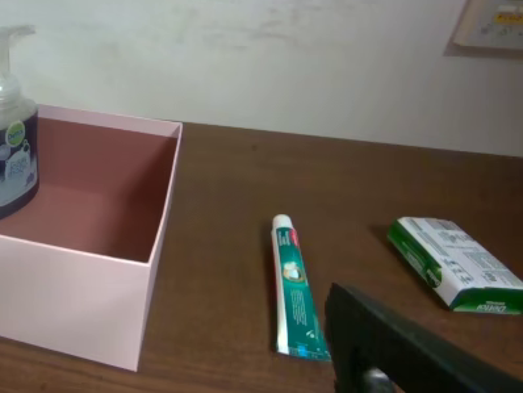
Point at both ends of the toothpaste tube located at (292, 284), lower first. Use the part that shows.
(304, 360) and (281, 214)
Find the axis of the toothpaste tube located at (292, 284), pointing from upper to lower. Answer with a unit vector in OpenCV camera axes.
(0.06, 0.63, -0.78)
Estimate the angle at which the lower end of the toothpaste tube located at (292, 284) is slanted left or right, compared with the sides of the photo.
9° right
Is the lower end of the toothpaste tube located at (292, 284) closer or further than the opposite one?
closer
